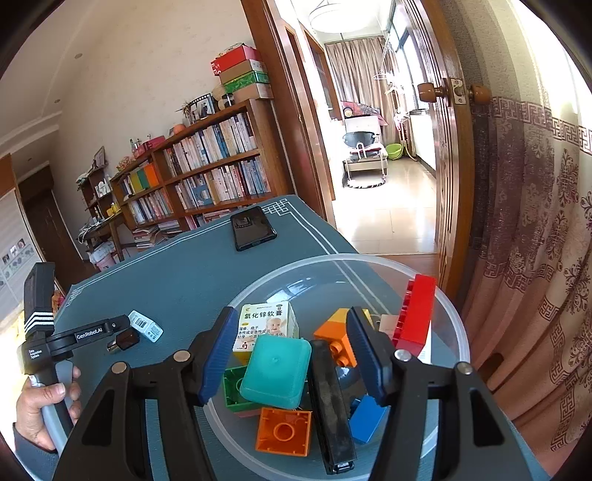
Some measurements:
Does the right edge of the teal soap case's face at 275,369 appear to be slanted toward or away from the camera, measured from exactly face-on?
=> Toward
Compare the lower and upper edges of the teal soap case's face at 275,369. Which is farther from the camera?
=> Upper
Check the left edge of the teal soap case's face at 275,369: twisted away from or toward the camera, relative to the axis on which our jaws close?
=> Away
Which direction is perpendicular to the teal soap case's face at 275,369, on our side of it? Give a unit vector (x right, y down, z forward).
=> x=-0.20, y=-0.78, z=-0.60
